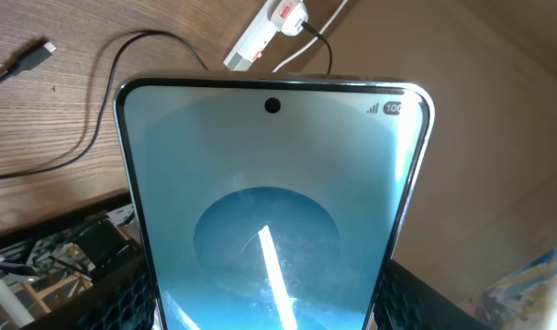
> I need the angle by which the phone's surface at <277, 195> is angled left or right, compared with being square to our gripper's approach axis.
left by 2°
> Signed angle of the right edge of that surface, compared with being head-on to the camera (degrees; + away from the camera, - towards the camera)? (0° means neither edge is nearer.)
0
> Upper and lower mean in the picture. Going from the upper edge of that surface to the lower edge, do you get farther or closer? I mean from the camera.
farther
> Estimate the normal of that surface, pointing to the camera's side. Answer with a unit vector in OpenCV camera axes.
x=0.00, y=0.43, z=-0.90
